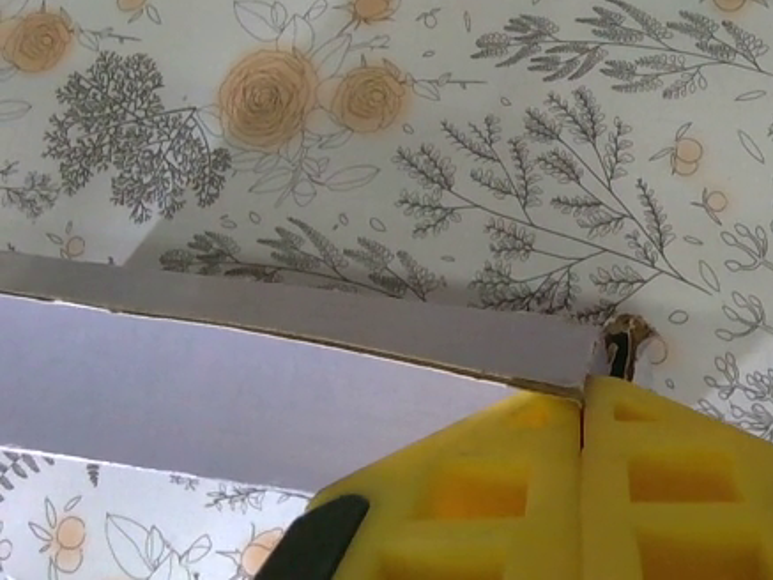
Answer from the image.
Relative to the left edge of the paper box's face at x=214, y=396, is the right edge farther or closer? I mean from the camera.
closer

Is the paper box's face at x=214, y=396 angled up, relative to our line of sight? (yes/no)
no

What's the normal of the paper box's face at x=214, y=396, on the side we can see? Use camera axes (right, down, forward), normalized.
x=-0.37, y=0.34, z=-0.86

